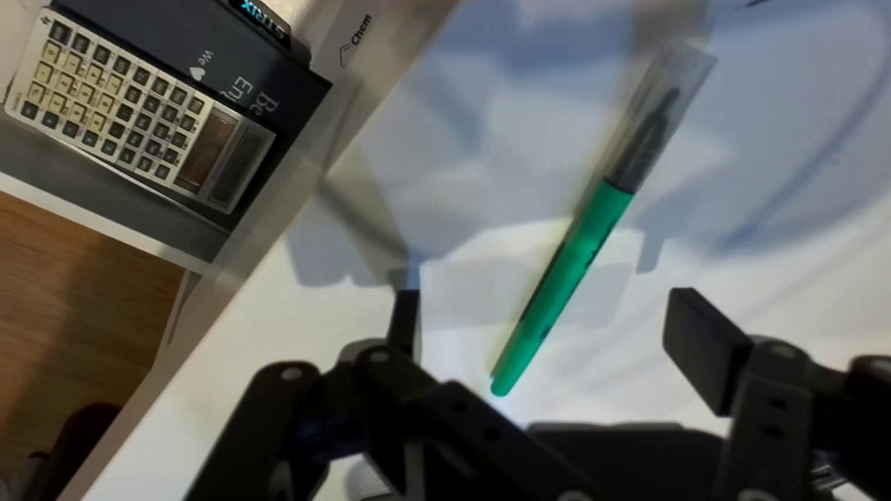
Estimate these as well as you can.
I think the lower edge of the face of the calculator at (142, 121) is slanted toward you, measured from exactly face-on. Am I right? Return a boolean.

False

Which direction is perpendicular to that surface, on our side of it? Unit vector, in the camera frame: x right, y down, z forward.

(0.22, 0.54, -0.81)

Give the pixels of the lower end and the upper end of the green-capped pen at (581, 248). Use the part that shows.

(492, 393) and (678, 89)

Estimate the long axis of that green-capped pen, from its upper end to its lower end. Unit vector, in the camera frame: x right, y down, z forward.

(-0.36, 0.80, 0.48)

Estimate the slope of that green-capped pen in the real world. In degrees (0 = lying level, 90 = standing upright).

0°.

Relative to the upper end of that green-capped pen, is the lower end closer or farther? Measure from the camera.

Farther.

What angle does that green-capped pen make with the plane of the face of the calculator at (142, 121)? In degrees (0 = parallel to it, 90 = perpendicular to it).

2°.

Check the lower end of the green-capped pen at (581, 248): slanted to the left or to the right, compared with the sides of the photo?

Left.

